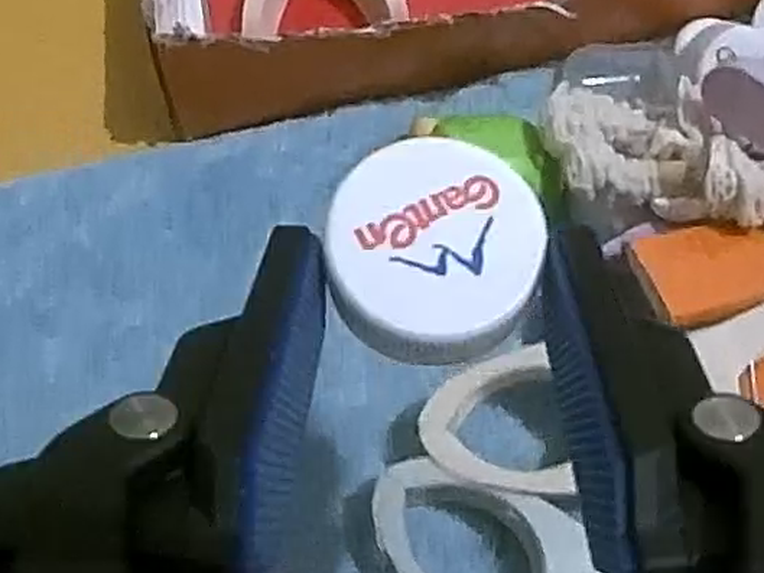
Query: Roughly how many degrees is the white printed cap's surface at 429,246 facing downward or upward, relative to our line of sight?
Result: 22 deg up
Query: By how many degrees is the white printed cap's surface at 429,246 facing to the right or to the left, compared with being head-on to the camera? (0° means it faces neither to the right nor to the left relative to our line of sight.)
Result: 3 deg right
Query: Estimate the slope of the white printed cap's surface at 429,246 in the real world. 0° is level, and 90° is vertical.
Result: 10 deg
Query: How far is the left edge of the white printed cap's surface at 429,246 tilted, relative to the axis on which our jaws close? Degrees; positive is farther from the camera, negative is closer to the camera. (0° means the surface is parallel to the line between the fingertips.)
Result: -2
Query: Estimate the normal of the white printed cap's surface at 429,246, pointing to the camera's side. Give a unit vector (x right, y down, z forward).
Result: (0.01, -0.33, -0.95)
